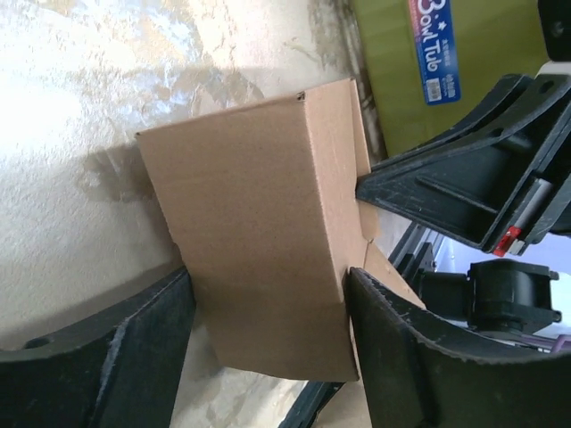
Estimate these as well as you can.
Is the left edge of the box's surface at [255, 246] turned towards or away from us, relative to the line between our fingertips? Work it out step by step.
Normal (right, down, forward): x=-0.28, y=0.40, z=-0.88
Line between the fingertips: x=1.00, y=0.00, z=0.00
Result: Away
